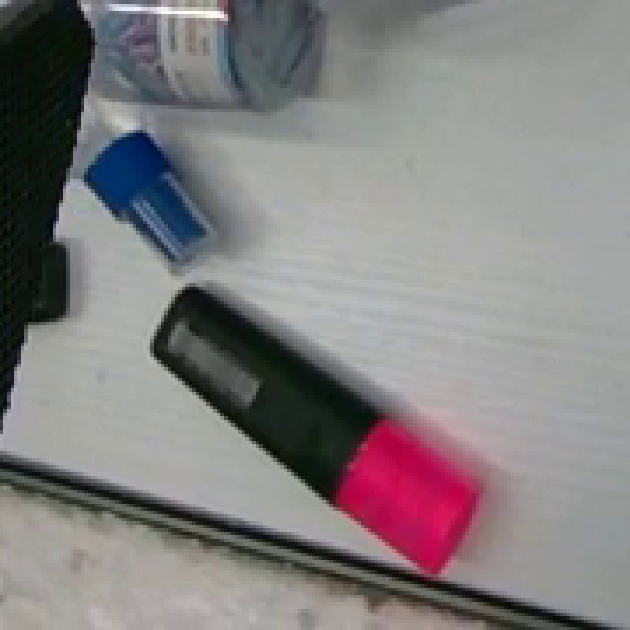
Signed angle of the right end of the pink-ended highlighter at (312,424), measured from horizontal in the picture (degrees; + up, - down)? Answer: -38
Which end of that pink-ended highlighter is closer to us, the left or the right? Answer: Right.
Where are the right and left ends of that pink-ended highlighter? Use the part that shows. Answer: (463,540) and (167,312)
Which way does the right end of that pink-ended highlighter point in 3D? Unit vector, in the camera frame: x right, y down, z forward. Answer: [0.76, 0.53, -0.38]
